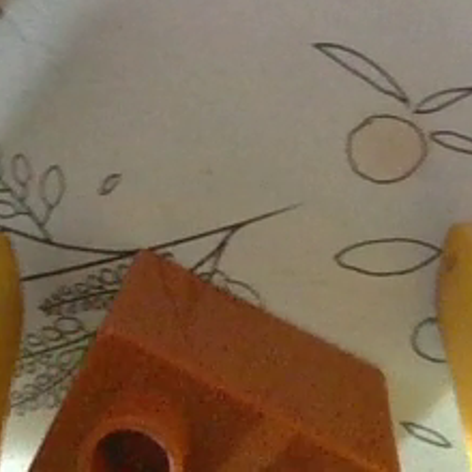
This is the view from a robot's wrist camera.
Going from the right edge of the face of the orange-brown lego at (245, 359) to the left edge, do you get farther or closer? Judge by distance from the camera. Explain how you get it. Normal (right, down, forward): [0.45, -0.85, -0.29]
Result: closer
